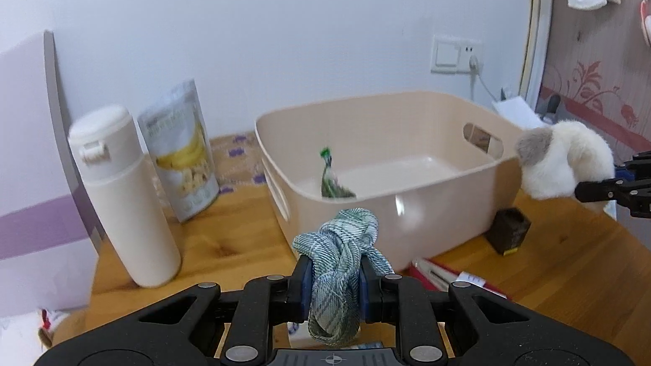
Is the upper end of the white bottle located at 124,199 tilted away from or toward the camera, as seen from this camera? Toward.
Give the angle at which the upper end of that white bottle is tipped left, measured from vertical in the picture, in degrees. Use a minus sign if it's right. 20
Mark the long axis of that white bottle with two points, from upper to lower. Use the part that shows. 98,109 and 162,284
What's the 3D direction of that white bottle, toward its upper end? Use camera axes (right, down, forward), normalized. (0.03, -0.84, -0.54)
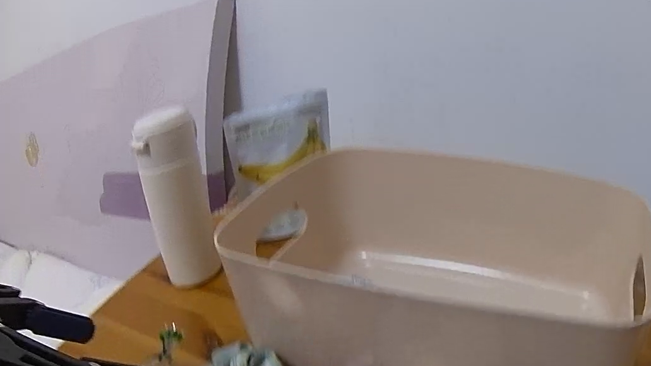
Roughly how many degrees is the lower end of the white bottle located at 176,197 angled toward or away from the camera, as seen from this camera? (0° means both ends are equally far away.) Away by 22°.
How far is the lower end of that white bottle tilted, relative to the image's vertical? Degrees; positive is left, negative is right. -12
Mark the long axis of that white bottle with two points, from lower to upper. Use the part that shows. 199,284 and 160,108
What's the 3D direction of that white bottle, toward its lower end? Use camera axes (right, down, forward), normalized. (0.09, 0.92, 0.39)
